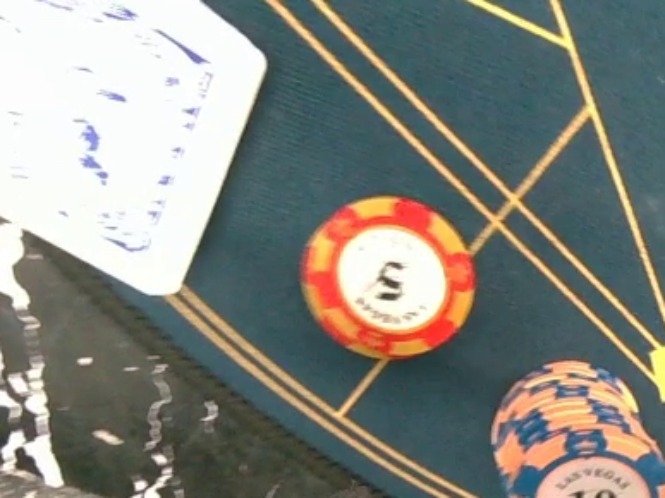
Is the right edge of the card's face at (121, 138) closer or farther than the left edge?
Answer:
closer
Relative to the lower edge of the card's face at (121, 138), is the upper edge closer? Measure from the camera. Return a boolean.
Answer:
true
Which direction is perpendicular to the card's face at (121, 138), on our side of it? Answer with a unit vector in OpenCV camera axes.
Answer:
[-0.26, 0.27, -0.93]
